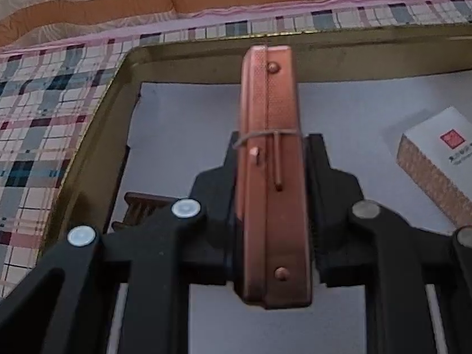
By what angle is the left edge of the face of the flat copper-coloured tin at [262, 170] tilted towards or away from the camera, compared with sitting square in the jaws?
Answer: 0 degrees.
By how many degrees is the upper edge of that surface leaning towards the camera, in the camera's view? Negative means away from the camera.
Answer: -19
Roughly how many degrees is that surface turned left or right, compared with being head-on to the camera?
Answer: Left by 2 degrees.
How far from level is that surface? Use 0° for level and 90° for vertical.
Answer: 17 degrees.
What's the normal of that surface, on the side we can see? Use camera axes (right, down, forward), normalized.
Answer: x=-0.09, y=-0.31, z=-0.95
